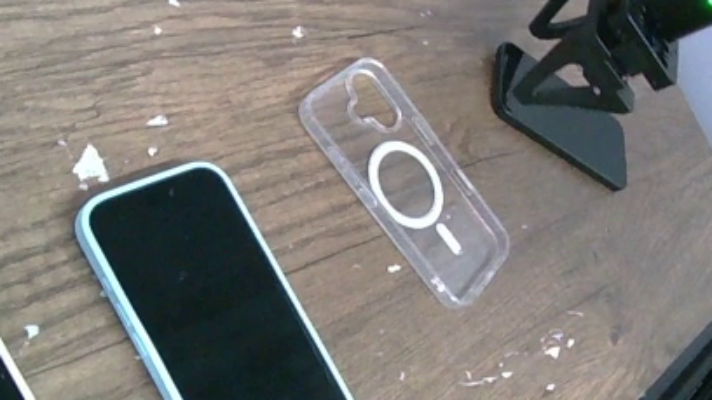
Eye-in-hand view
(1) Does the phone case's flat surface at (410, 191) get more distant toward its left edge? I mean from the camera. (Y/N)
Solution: N
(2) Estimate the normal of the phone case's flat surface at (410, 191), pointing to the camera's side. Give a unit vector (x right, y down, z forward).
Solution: (0.57, -0.39, -0.73)
